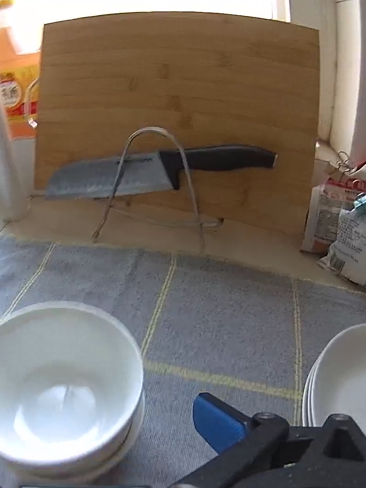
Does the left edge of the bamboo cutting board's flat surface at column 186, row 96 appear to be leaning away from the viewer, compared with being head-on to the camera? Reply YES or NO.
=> YES
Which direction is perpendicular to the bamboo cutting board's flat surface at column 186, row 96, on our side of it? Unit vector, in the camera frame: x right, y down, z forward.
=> [-0.22, 0.19, -0.96]
